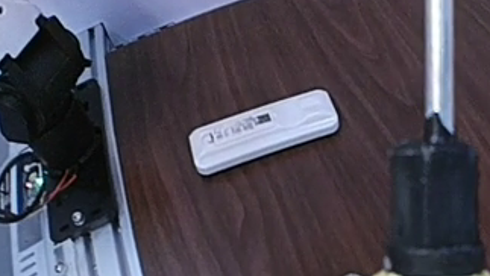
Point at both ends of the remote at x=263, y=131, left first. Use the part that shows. x=192, y=155 and x=335, y=109
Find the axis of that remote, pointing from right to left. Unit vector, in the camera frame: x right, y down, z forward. (-0.95, 0.30, -0.02)
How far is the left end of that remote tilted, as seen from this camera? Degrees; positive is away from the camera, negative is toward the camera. -3
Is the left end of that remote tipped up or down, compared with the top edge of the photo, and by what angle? 18° down
